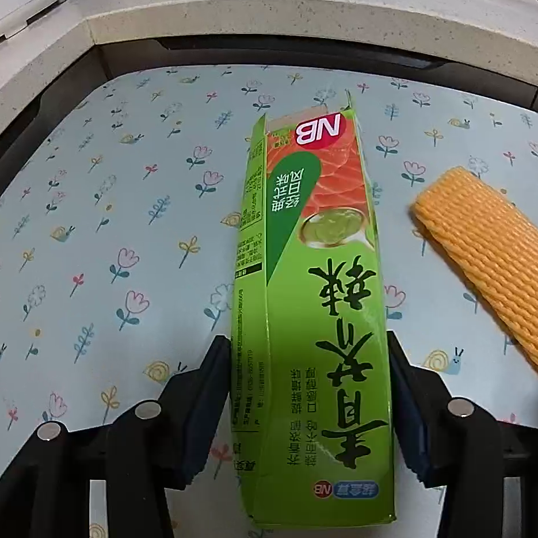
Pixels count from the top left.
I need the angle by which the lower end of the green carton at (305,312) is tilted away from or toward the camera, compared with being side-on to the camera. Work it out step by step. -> Ends: lower (313,528); upper (297,92)
Axis, upper to lower (right, down, forward): x=-0.01, y=0.90, z=-0.44
Result: 29° toward.
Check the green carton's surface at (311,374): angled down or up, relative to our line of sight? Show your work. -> Normal (right, down, forward): x=-0.47, y=-0.42, z=-0.78
Result: Up.
